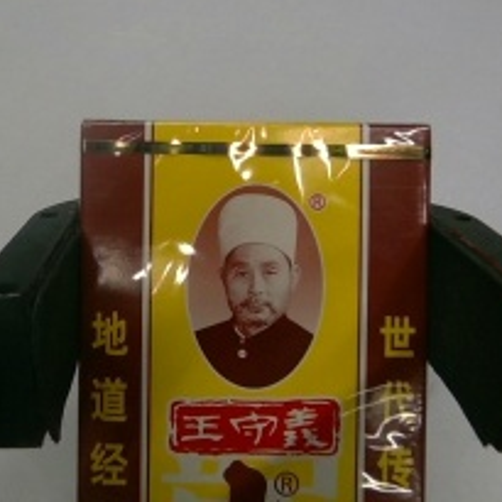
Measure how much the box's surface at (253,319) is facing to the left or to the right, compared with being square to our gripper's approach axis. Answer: 1 degree to the left
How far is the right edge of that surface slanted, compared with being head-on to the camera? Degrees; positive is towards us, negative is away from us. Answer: -6
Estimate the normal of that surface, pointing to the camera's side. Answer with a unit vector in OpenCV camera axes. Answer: x=0.09, y=0.01, z=-1.00
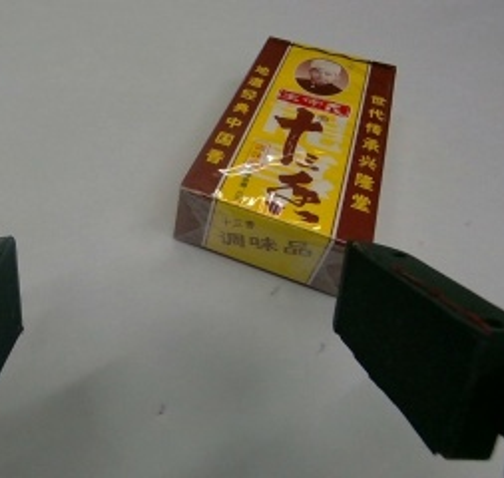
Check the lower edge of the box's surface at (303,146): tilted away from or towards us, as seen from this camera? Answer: Towards us
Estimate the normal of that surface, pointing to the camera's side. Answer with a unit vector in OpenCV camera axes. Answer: x=0.23, y=-0.64, z=-0.73
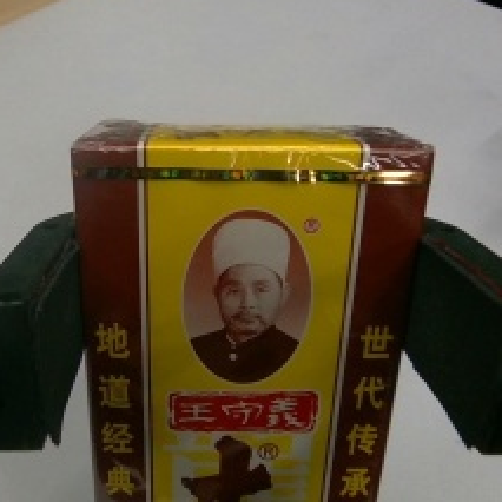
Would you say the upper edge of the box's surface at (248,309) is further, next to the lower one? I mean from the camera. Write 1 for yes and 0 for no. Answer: 0
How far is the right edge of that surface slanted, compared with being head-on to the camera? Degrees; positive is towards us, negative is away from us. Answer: -5
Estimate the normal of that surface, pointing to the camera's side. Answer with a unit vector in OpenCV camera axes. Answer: x=0.09, y=0.35, z=-0.93
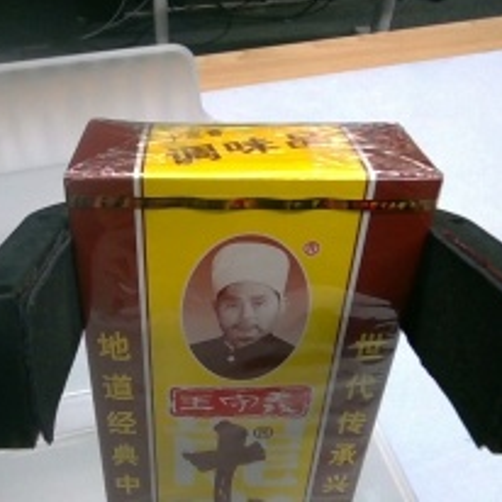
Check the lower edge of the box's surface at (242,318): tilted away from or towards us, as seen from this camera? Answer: Away from us
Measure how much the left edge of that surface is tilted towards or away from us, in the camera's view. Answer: 6 degrees towards us
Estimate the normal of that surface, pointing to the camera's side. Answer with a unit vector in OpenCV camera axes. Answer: x=0.10, y=0.49, z=-0.87
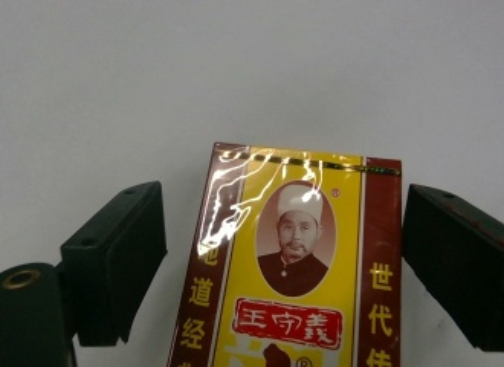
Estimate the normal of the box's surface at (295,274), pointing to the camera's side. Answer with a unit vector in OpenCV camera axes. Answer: x=-0.09, y=-0.34, z=-0.94
